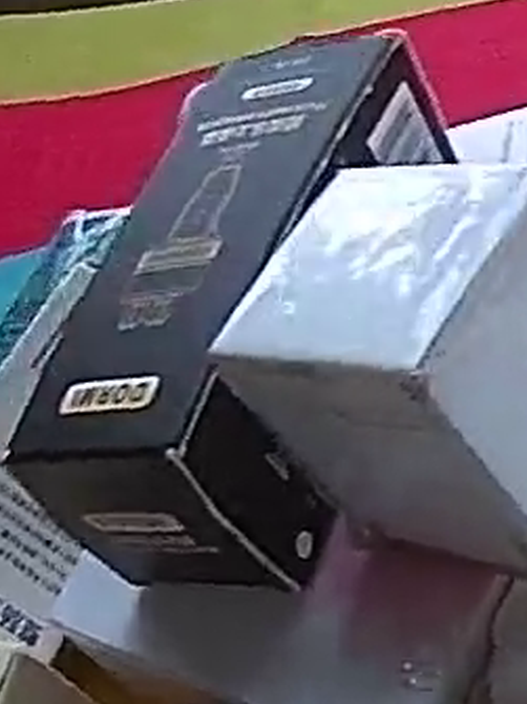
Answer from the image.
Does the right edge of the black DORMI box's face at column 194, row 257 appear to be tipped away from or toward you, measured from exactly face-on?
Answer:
Toward me
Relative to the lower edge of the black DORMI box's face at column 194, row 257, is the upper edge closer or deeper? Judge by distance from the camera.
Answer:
Deeper
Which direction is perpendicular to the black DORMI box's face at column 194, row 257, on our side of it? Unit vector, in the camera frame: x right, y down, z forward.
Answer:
(-0.50, -0.61, -0.62)
